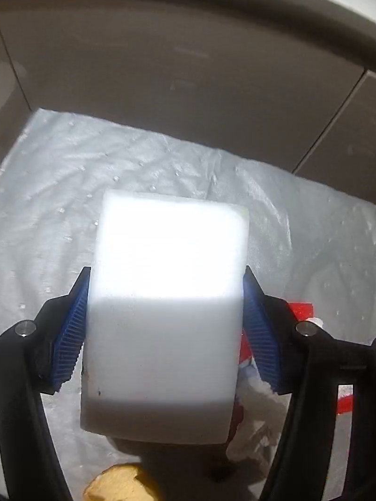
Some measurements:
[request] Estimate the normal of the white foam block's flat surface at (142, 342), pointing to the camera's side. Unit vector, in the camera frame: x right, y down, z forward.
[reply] (0.11, -0.18, -0.98)
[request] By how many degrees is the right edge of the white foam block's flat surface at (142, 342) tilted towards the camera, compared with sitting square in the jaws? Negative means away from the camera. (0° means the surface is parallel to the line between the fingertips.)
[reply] -1
